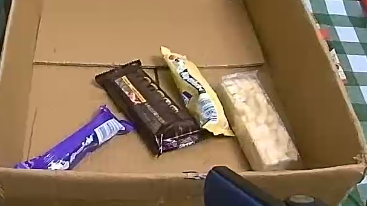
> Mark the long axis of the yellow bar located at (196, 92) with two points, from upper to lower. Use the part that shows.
(165, 44) and (226, 140)
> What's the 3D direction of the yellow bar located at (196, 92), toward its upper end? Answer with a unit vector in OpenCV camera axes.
x=-0.46, y=-0.74, z=0.49
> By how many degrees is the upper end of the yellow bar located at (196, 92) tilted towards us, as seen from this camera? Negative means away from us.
-30
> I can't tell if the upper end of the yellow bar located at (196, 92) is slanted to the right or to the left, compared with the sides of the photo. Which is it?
Left
